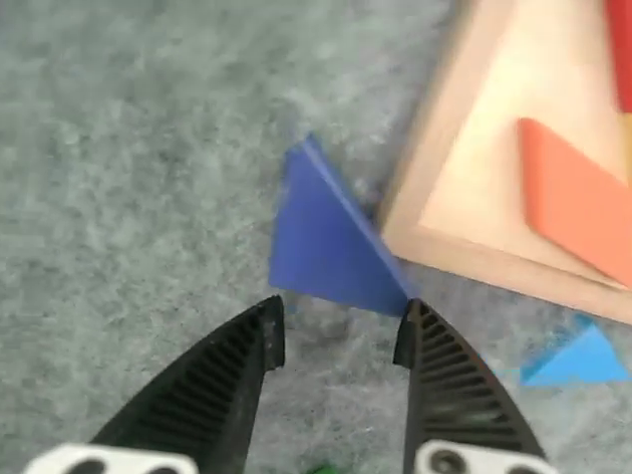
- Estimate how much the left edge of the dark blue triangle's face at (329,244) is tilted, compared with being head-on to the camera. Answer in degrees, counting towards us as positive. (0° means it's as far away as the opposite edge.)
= -1
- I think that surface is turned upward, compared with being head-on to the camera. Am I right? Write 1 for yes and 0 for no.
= 0
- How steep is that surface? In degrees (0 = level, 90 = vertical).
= 15 degrees
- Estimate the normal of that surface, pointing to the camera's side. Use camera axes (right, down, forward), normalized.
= (-0.04, 0.40, -0.92)
